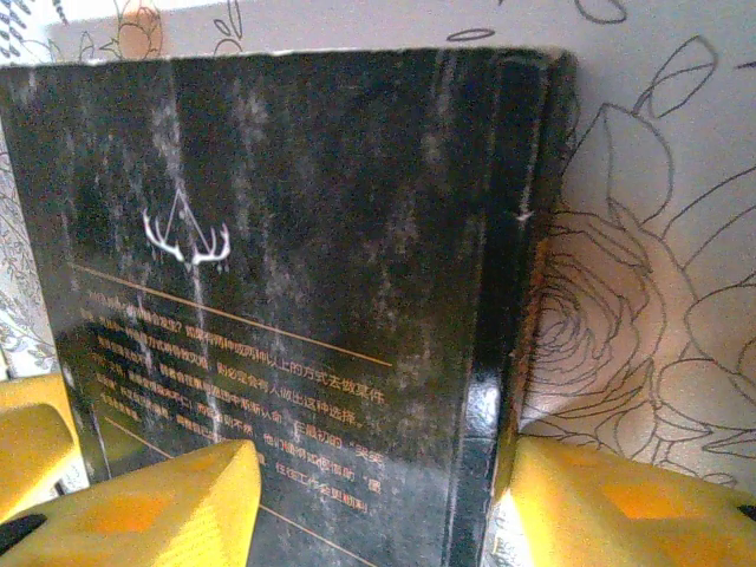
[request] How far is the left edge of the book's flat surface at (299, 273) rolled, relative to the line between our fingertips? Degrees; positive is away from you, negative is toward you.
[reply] 29
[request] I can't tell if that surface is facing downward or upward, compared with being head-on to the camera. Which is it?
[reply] downward
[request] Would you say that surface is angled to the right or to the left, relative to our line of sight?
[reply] to the left
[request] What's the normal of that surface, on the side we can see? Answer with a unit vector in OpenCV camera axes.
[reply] [-0.49, 0.29, -0.82]
